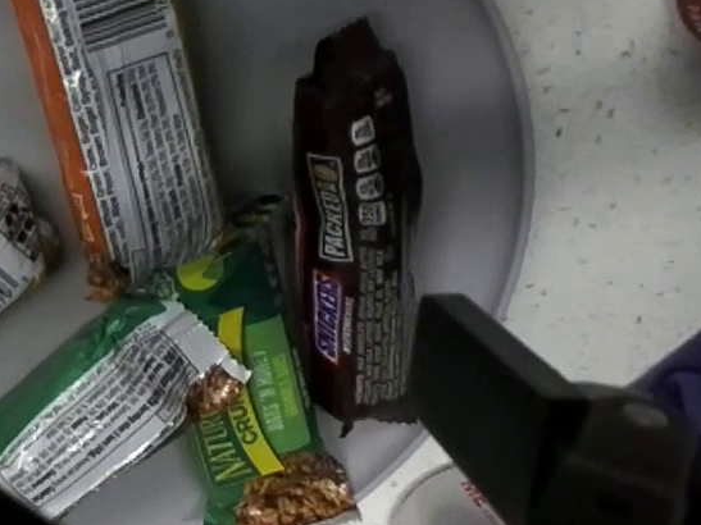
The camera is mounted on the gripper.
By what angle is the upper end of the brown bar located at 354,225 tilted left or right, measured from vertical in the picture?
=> left by 1 degree
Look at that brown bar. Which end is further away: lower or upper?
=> lower
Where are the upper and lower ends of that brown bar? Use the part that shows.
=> 350,19 and 358,431
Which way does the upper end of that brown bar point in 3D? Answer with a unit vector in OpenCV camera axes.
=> [-0.02, -0.91, -0.40]
